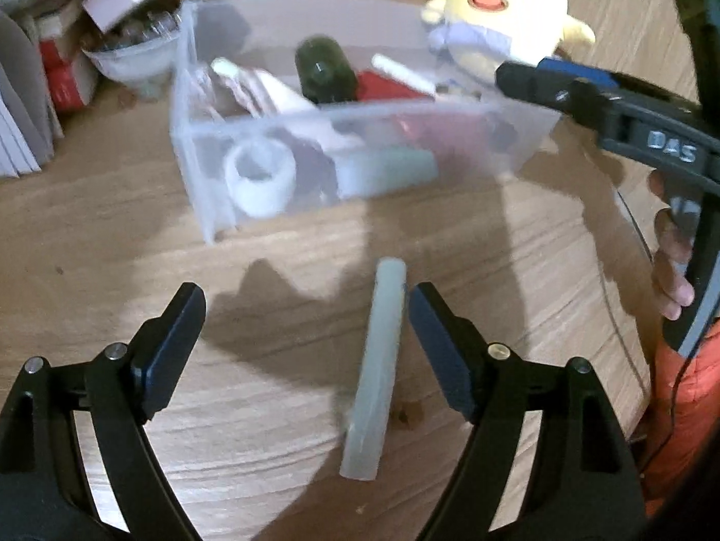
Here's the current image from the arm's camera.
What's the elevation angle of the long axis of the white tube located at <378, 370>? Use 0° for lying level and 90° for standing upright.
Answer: 1 degree.
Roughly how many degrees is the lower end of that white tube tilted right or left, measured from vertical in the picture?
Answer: Left by 10 degrees.
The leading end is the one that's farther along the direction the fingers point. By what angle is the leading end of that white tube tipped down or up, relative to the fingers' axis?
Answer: Up by 38 degrees.
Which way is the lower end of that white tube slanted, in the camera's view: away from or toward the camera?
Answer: Toward the camera.
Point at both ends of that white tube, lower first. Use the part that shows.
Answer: <355, 479> and <393, 258>
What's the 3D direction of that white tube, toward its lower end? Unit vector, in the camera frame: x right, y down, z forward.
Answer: (-0.14, 0.89, -0.44)
